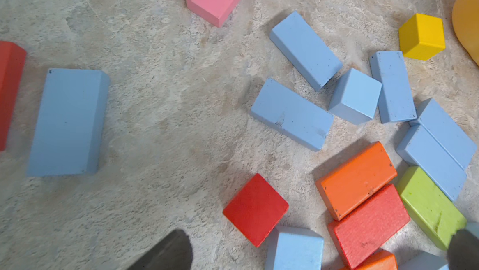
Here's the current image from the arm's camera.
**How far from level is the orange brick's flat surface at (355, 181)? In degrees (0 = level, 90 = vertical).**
1 degree

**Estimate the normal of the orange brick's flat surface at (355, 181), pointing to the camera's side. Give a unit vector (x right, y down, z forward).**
x=0.02, y=-0.12, z=-0.99

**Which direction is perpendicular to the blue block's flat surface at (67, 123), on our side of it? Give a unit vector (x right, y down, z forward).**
x=0.01, y=-0.11, z=-0.99

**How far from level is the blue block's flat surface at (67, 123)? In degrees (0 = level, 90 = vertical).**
1 degree

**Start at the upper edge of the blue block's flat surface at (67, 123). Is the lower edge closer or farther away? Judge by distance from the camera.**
Closer

